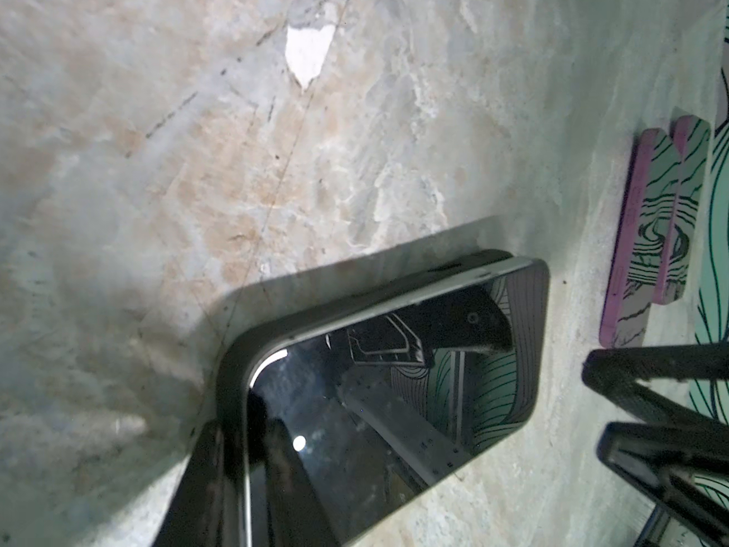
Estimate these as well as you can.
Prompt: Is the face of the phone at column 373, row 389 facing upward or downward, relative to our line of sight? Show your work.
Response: Normal (right, down, forward): [0.72, 0.22, -0.66]
Result: Downward.

